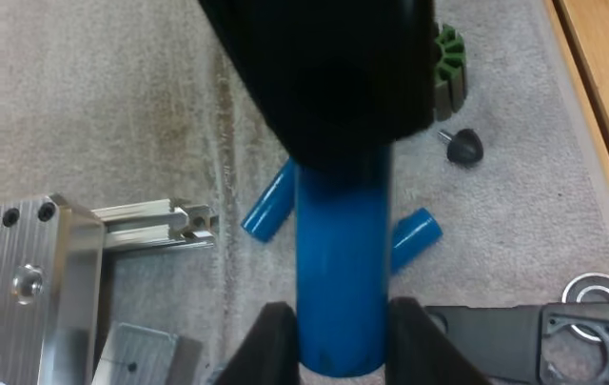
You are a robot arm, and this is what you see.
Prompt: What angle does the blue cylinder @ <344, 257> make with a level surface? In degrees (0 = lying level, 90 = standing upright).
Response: 34 degrees

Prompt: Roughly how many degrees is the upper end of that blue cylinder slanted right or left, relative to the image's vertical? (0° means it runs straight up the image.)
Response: 0 degrees

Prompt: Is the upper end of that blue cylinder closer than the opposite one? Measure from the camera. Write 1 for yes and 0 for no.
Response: 1

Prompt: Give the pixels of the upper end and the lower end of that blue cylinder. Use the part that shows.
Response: <344, 146> and <344, 377>

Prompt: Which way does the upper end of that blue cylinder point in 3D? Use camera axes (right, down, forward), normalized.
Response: [-0.02, -0.97, -0.26]

